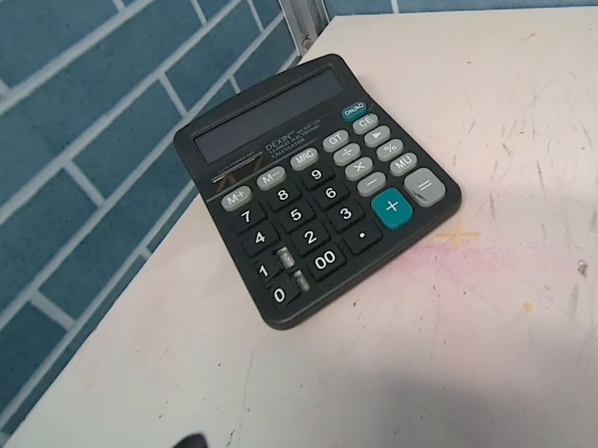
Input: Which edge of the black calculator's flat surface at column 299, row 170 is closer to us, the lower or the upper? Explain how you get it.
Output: Normal (right, down, forward): [-0.28, -0.54, -0.79]
Result: The lower edge.
